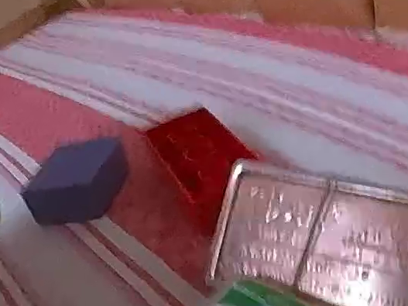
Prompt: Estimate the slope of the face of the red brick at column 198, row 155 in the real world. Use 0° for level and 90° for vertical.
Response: 7 degrees.

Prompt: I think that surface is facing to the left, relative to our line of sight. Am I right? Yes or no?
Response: Yes.

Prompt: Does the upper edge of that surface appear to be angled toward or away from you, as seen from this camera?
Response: Away.

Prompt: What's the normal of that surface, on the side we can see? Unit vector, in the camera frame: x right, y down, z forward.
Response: (-0.24, -0.74, -0.62)

